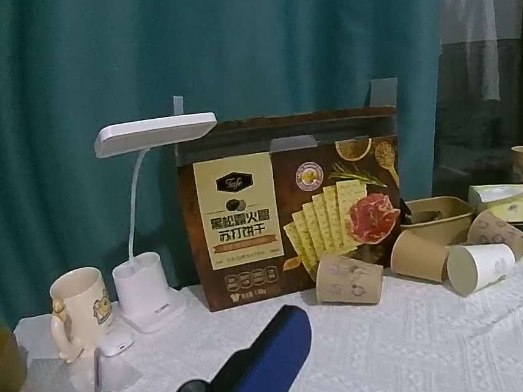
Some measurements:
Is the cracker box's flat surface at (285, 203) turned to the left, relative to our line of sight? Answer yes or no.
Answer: No.
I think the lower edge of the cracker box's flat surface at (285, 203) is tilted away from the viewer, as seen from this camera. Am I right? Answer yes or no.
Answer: Yes.
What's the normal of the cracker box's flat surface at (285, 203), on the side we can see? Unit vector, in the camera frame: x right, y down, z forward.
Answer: [0.12, 0.23, -0.96]
